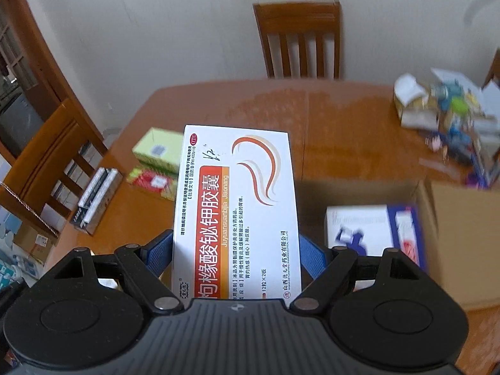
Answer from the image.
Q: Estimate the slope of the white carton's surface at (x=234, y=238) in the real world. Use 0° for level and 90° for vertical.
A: 20 degrees.
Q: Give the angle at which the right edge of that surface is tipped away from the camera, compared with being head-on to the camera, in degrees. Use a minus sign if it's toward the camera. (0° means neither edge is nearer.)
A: 3
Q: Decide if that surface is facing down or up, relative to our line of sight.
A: Up.
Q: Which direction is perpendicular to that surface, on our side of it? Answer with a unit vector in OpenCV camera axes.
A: x=0.11, y=-0.37, z=-0.92
